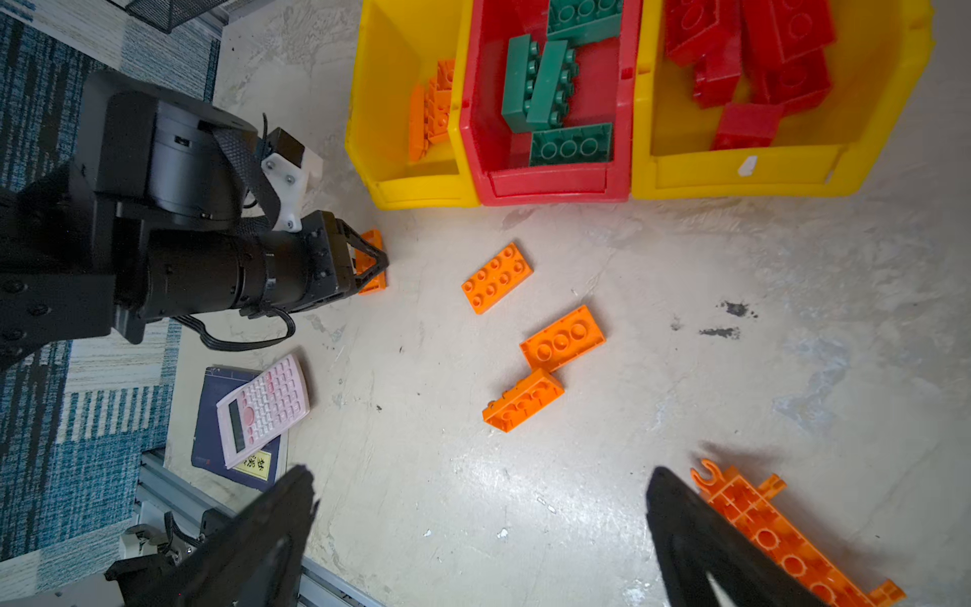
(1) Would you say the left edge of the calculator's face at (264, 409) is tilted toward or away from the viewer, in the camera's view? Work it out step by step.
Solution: Normal (right, down, forward): (-0.39, -0.12, -0.91)
Result: Away.
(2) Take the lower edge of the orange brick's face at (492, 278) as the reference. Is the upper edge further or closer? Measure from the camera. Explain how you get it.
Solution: Normal (right, down, forward): (-0.42, -0.08, -0.90)
Result: Further.
